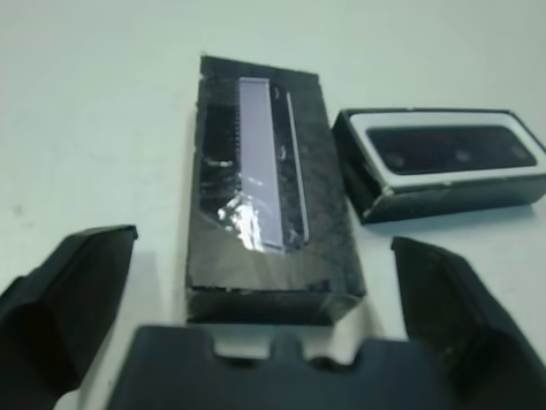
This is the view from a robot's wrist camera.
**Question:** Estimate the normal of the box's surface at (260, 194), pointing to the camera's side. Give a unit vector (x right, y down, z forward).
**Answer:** (0.22, -0.62, -0.75)

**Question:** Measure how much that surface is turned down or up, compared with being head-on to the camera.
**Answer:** up by 41°

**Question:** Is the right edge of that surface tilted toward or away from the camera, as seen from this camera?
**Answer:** away

